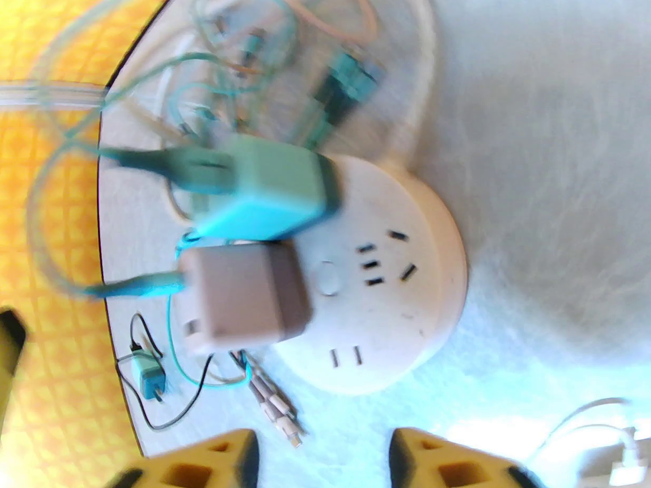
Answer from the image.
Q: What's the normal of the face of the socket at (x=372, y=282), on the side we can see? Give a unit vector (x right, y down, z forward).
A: (-0.64, 0.04, -0.77)
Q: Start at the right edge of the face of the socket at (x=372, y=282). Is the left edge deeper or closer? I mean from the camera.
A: deeper
